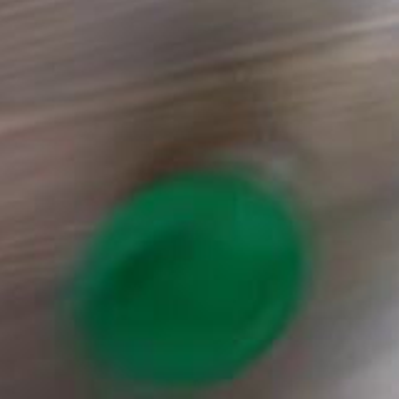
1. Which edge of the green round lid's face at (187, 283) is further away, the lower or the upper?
lower
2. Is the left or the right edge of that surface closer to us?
right
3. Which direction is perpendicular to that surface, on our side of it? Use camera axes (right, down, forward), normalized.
(-0.21, 0.16, -0.96)
